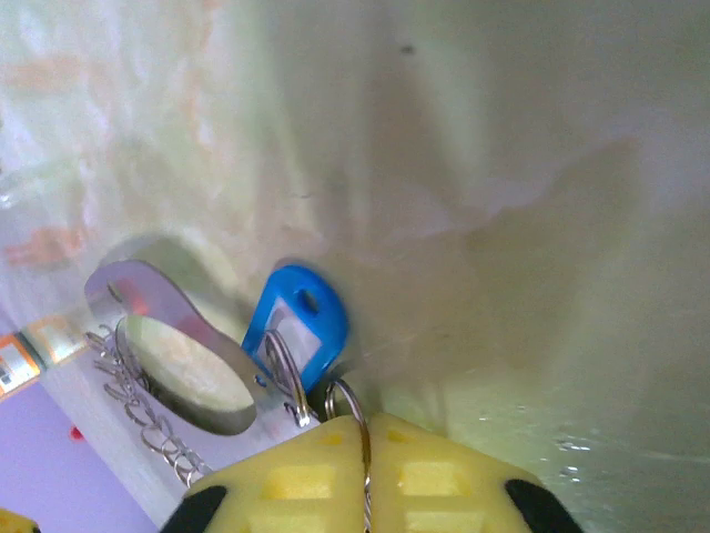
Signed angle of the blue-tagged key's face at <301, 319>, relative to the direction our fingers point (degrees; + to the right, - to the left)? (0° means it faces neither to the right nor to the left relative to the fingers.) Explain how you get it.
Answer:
Normal (right, down, forward): [-0.63, 0.41, -0.65]
Fingers: [0.01, -0.42, 0.91]
Result: -39
